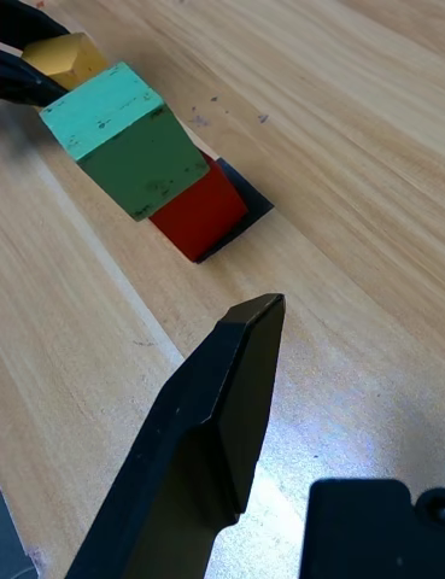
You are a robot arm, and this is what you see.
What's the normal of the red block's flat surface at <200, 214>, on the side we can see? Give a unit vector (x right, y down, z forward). (0.55, 0.52, -0.65)
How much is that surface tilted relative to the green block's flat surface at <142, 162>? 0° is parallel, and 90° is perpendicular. 5°
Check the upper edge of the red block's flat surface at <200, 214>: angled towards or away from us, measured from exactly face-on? towards
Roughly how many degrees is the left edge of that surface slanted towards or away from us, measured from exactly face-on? 35° towards
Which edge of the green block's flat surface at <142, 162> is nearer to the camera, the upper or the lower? upper
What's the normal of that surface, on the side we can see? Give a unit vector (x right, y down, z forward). (0.49, 0.58, -0.65)
